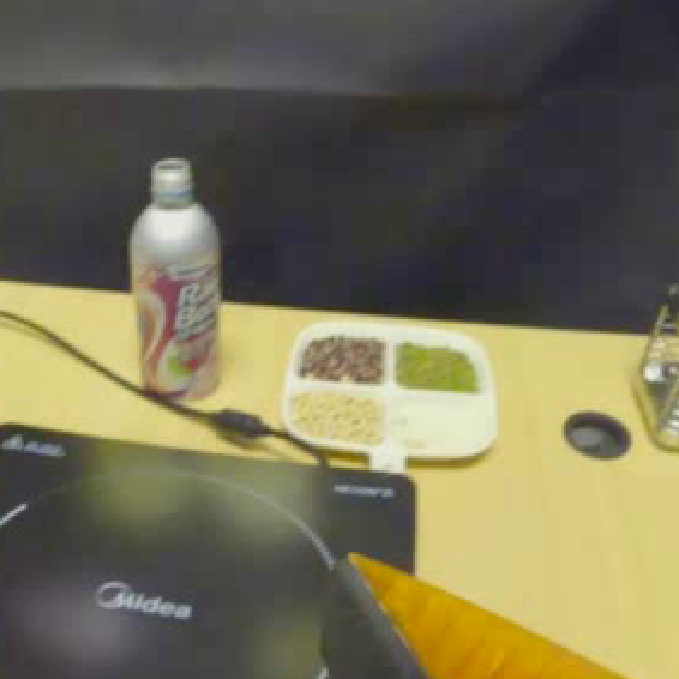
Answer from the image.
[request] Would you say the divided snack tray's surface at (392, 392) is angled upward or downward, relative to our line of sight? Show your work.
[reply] Normal (right, down, forward): x=0.04, y=-0.82, z=-0.57
Result: Upward
